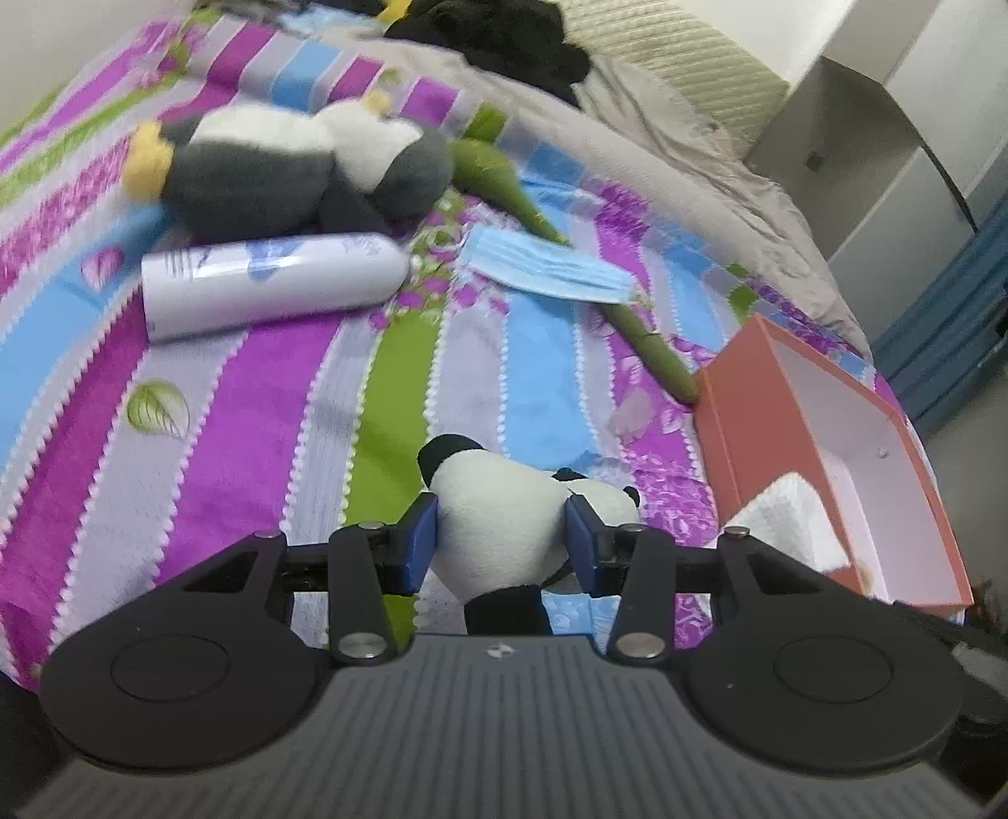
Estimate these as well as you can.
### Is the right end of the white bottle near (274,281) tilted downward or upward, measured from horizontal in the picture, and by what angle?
Up by 8 degrees.

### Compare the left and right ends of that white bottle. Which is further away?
Right.

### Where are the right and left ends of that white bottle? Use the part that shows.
(409,266) and (143,303)

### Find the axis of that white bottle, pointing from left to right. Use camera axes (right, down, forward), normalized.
[0.71, -0.24, 0.66]

